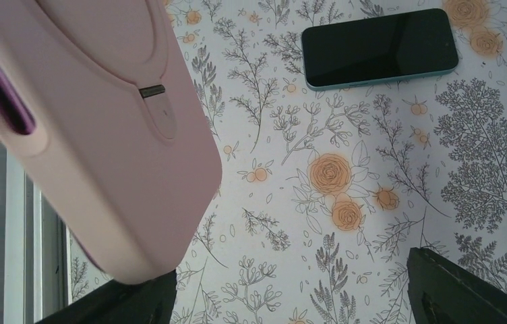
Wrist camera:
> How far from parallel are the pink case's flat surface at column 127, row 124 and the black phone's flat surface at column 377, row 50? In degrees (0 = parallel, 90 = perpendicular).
83°
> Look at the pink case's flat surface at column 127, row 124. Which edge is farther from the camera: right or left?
the right edge
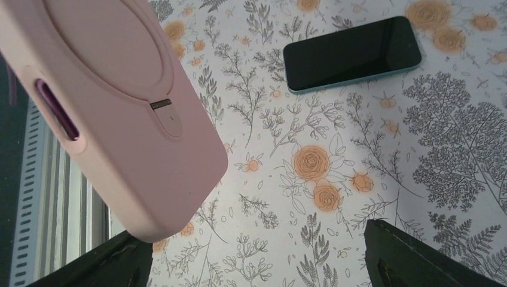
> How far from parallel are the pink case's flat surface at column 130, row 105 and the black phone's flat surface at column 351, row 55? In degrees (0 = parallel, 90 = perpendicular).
80°
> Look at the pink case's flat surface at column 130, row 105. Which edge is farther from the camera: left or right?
the right edge
